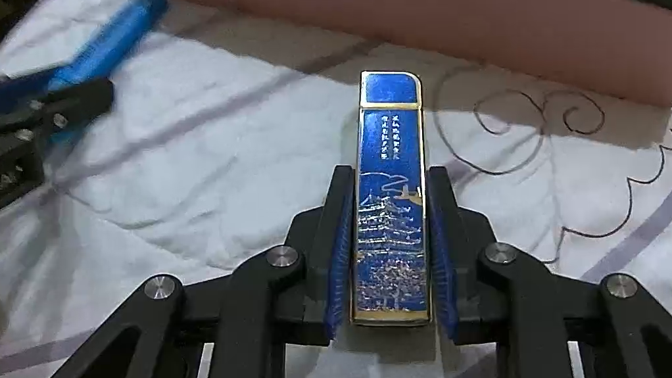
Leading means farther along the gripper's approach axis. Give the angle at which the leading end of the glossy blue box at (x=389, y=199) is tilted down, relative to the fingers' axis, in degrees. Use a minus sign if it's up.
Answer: -38
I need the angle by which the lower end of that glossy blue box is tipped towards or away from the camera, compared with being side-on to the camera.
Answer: Towards by 23°.
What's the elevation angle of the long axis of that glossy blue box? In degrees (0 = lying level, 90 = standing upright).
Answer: 2°.
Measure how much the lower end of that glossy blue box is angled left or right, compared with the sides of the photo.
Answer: Right by 1°.
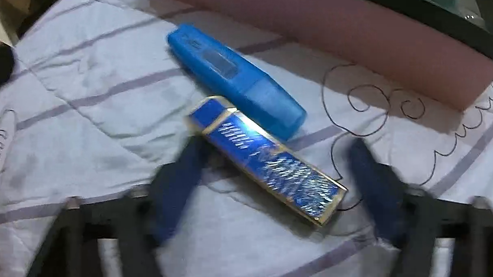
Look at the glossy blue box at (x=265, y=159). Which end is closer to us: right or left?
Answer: Right.
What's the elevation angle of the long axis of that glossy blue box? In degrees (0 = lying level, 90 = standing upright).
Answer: 1°.
